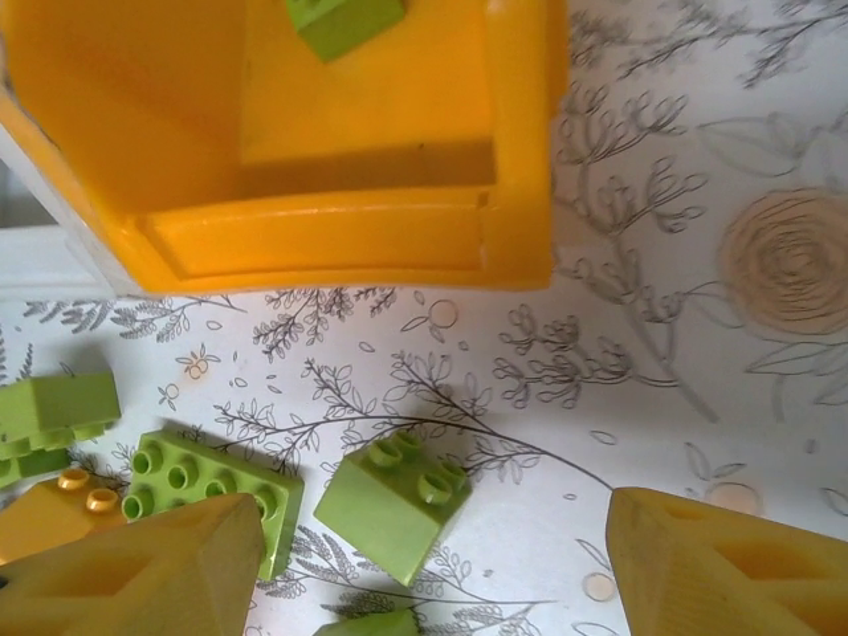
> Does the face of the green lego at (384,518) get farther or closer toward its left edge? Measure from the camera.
farther
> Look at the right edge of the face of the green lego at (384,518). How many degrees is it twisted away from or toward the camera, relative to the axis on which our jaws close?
17° toward the camera
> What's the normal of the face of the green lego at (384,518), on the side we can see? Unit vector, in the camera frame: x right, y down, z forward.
(-0.30, -0.05, -0.95)
